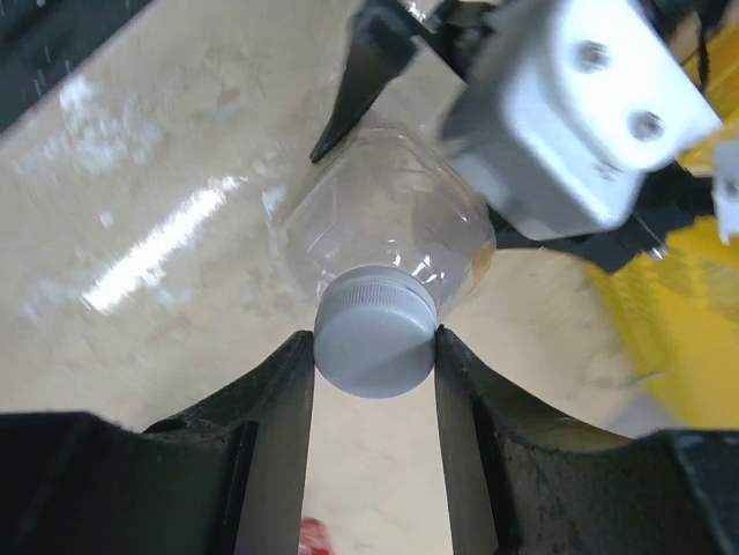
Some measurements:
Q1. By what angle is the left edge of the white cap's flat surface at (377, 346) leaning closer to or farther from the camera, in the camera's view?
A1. Closer by 2 deg.

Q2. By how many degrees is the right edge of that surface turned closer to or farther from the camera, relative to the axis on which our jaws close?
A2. Farther by 2 deg.

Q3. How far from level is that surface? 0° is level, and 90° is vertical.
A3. 20 deg.

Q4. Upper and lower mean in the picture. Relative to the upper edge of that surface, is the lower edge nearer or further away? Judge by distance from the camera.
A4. Further away.

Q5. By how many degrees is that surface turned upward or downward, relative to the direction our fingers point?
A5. Up by 20 deg.

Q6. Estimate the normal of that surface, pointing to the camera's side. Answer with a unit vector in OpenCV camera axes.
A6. x=0.02, y=0.48, z=-0.88

